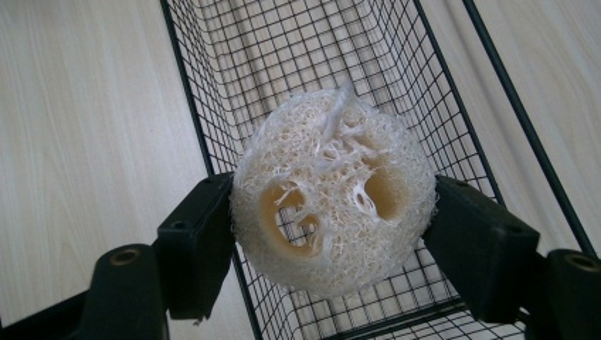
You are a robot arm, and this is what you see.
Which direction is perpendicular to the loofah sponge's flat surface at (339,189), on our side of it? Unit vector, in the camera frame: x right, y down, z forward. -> x=0.09, y=-0.03, z=-1.00
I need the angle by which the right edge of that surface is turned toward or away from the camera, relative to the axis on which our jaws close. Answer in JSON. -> {"direction": "away", "degrees": 5}
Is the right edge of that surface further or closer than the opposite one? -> Further
